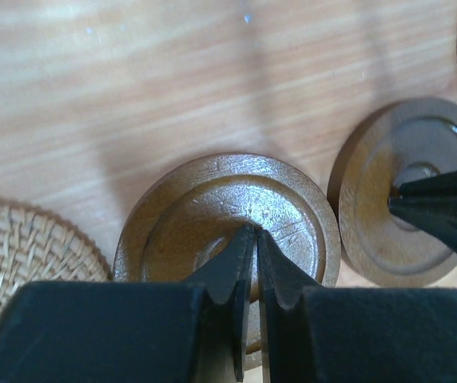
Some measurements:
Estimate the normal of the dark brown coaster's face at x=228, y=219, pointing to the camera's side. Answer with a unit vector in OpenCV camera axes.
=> [0.21, 0.17, -0.96]
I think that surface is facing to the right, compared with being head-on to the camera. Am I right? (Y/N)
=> Y
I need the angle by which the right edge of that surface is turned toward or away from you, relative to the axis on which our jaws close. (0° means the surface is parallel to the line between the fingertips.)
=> away by 17 deg
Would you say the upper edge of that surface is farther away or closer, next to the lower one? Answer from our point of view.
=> closer
